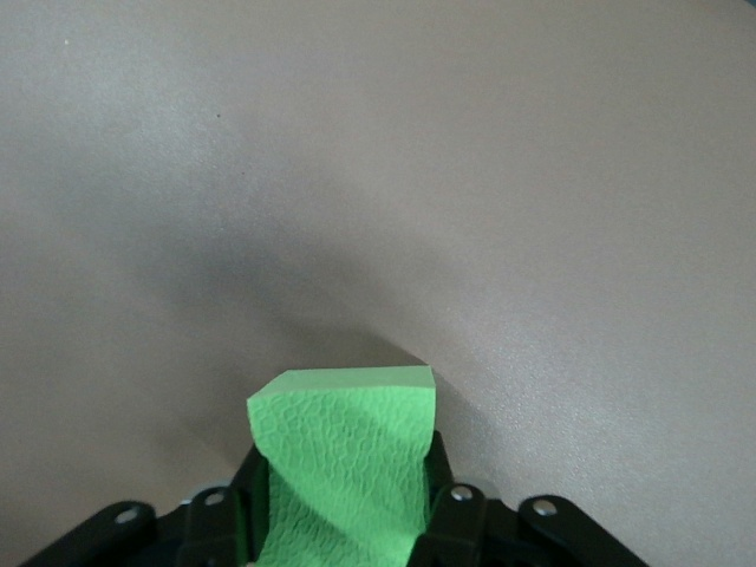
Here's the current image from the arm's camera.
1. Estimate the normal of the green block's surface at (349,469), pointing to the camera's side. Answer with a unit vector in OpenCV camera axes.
[-0.02, -0.03, -1.00]
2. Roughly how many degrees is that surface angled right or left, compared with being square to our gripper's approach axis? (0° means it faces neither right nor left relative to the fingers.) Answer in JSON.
{"direction": "left", "degrees": 1}
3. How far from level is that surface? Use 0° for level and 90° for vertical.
4°.
